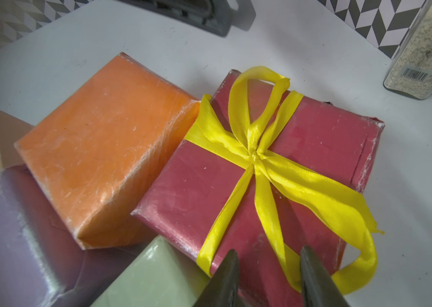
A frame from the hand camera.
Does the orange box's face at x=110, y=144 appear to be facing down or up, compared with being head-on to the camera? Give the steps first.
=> Normal (right, down, forward): [-0.30, -0.39, -0.87]
Result: Up.
